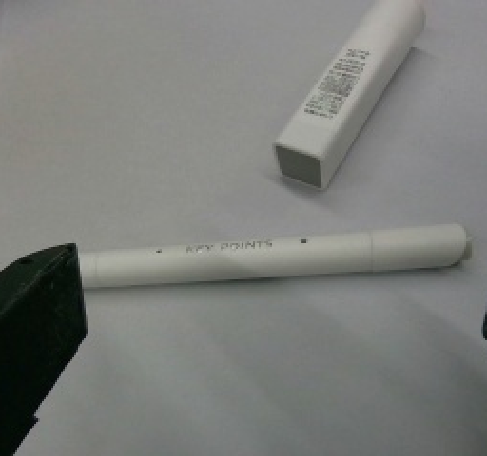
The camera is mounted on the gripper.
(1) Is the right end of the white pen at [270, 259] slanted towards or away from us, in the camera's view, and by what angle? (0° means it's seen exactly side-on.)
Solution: Towards us by 10 degrees
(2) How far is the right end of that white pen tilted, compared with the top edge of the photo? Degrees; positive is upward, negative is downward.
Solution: 4
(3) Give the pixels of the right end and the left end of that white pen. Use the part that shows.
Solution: [471, 246] and [79, 271]
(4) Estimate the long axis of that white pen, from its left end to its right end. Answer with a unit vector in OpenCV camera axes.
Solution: x=0.98, y=-0.08, z=-0.20
